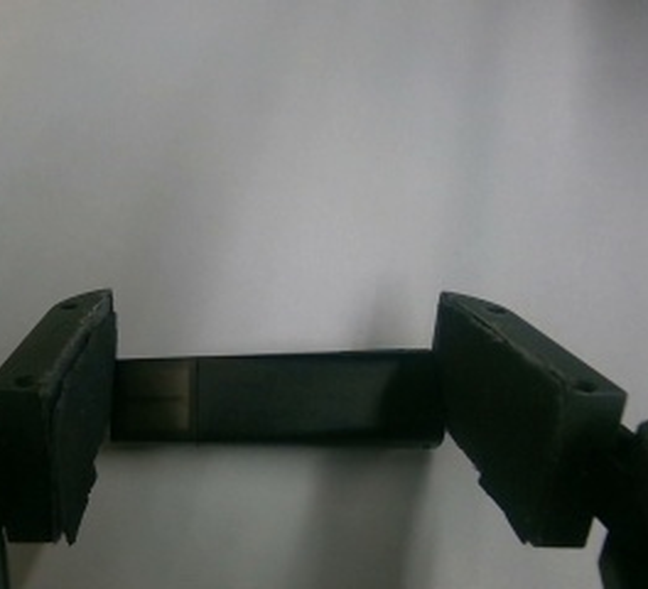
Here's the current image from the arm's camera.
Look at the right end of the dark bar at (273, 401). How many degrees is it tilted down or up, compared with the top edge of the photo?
0 degrees
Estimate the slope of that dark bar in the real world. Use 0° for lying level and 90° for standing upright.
3 degrees
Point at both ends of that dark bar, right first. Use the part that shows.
(441, 401) and (113, 401)
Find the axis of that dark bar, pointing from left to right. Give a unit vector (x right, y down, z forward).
[0.99, -0.01, 0.14]
